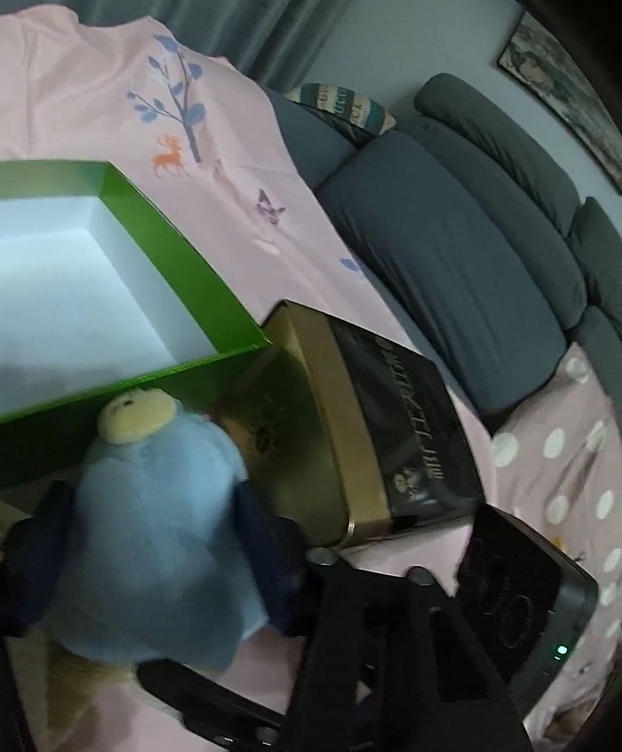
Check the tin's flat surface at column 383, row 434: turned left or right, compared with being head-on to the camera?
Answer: right
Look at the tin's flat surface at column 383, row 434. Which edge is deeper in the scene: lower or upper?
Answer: the upper edge
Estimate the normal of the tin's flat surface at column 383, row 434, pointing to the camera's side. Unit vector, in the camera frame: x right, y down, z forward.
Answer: (0.58, -0.57, -0.58)
